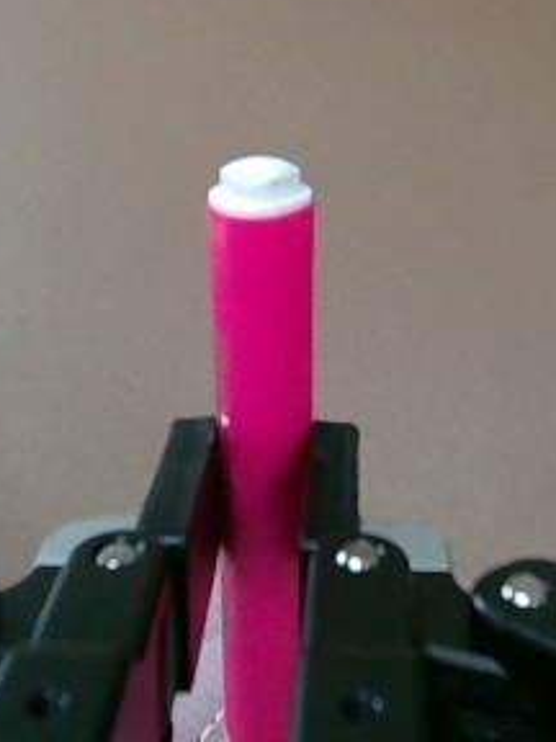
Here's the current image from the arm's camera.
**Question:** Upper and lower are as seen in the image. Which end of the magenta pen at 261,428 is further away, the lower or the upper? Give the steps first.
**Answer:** Ends: upper 259,158; lower 262,741
Axis, lower to upper (right, down, forward): [-0.01, -0.90, -0.44]
Result: lower

